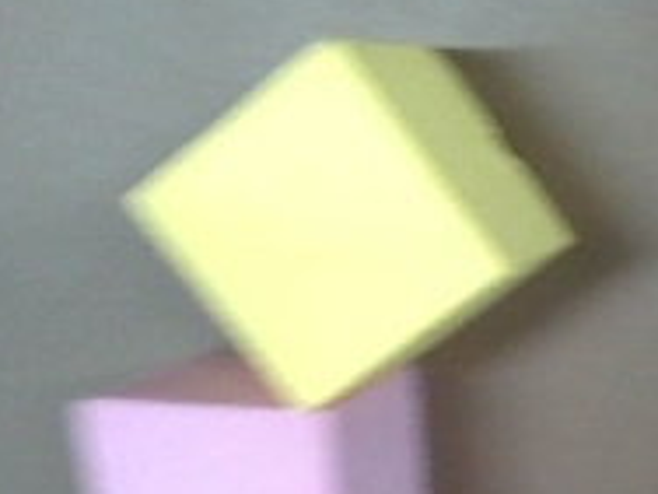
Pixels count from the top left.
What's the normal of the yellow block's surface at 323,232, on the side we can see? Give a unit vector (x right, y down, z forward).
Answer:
x=-0.40, y=0.13, z=-0.91
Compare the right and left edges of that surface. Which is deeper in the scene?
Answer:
the left edge
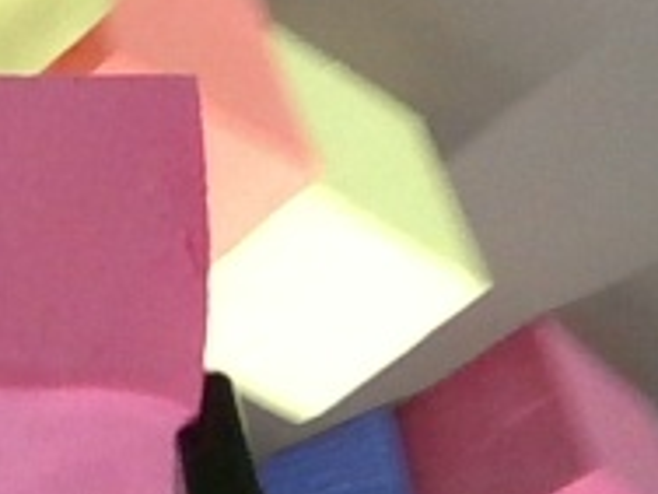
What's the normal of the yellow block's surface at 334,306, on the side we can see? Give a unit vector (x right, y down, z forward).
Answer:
x=0.22, y=0.75, z=-0.62
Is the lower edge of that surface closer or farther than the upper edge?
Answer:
farther
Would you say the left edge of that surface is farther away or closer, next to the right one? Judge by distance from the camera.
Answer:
closer
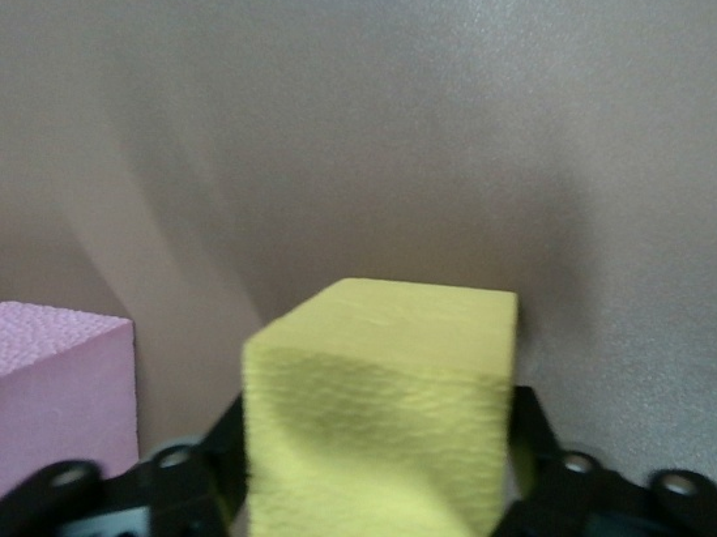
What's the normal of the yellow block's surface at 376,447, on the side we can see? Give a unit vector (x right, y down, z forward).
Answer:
x=-0.28, y=0.21, z=-0.94
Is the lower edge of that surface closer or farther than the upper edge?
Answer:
farther
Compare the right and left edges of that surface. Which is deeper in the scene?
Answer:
the left edge
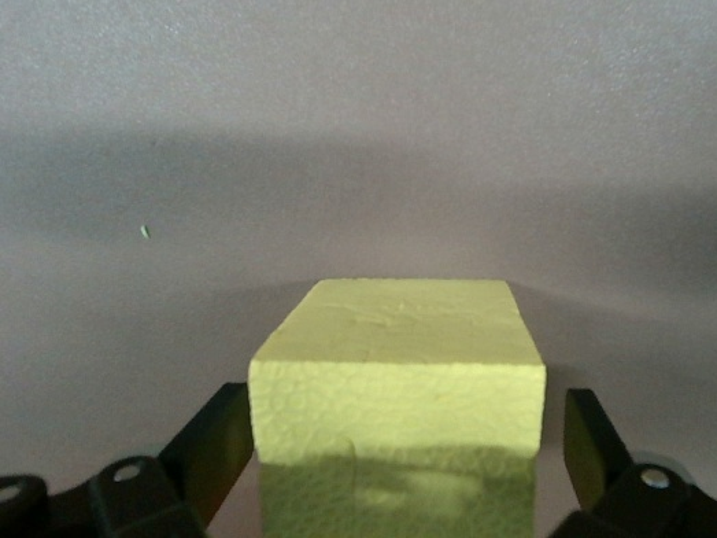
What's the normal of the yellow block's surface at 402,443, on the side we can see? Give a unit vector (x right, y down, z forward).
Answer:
x=-0.17, y=0.26, z=-0.95
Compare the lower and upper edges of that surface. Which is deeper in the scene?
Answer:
the lower edge
